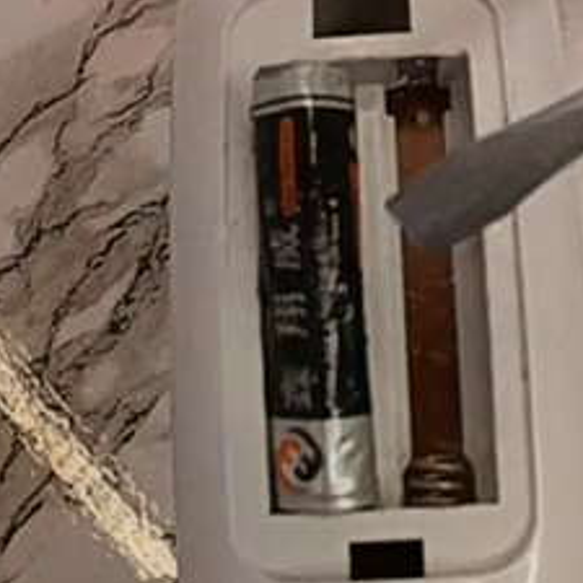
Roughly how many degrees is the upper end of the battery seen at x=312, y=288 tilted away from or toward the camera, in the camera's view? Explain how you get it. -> Ends: upper x=302, y=62; lower x=326, y=514
Axis, lower to upper (right, down, forward): (-0.05, -0.98, 0.21)
Result: 13 degrees away from the camera
